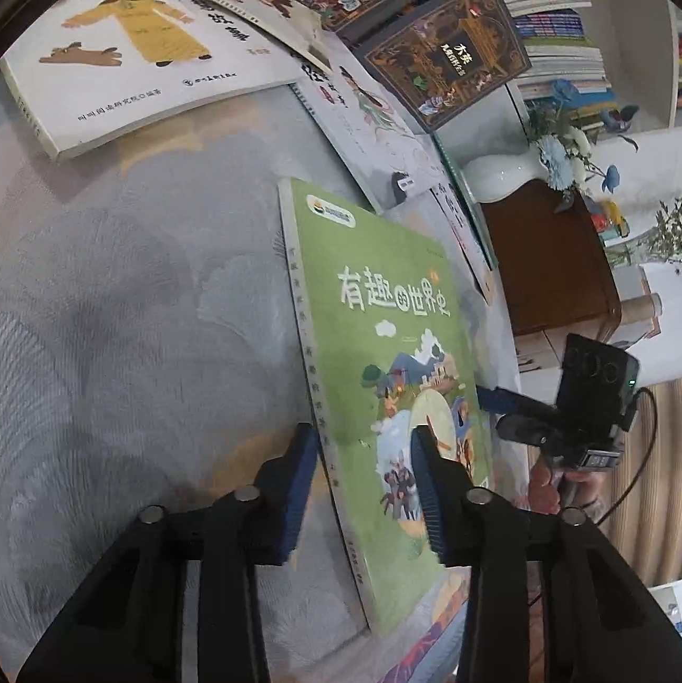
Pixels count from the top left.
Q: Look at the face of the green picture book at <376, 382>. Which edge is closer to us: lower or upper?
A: Lower.
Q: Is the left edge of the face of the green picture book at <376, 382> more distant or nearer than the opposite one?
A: Nearer.
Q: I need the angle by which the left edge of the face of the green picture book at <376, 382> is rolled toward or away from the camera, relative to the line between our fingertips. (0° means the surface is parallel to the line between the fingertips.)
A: 49 degrees toward.
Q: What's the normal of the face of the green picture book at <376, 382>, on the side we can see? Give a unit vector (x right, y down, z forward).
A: x=0.73, y=-0.21, z=-0.65
